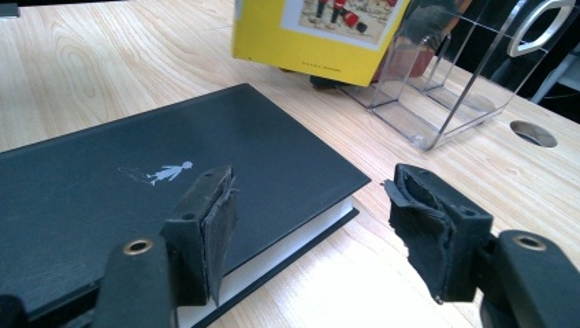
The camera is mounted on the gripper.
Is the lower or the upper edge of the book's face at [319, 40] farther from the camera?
The lower edge.
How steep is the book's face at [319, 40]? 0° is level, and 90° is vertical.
87°.
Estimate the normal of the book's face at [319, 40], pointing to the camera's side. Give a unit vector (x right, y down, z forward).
(0.00, 0.65, -0.76)
